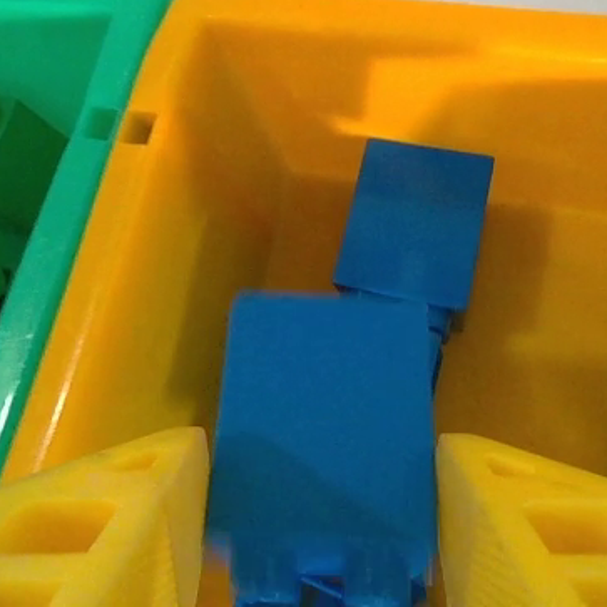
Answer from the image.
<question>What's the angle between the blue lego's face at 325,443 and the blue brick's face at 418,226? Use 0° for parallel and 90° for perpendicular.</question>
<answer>20°</answer>
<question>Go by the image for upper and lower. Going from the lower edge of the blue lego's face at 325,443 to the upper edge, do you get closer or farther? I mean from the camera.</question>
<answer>farther</answer>
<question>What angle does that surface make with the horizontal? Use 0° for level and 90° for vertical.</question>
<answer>20°</answer>
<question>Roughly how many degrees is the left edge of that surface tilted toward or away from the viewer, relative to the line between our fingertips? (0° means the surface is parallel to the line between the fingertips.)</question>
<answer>3° away</answer>
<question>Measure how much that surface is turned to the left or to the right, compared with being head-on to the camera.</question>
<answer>3° left</answer>
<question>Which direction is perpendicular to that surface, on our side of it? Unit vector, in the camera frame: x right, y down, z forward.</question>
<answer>x=-0.08, y=-0.51, z=-0.86</answer>
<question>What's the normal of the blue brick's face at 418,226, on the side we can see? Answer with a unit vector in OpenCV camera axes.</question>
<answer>x=-0.18, y=-0.21, z=-0.96</answer>
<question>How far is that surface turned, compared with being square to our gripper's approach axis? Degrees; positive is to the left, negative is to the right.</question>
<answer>12</answer>
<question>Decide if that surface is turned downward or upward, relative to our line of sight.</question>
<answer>up</answer>
